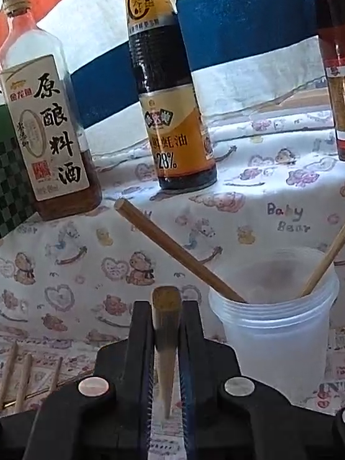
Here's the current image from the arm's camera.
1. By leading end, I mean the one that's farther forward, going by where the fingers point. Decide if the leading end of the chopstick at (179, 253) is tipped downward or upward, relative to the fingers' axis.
down
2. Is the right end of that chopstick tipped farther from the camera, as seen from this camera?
yes
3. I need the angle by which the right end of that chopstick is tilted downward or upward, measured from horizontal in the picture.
down by 39 degrees
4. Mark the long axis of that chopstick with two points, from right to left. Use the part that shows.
(242, 304) and (115, 201)
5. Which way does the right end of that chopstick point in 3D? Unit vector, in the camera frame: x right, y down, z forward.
[0.58, 0.51, 0.64]
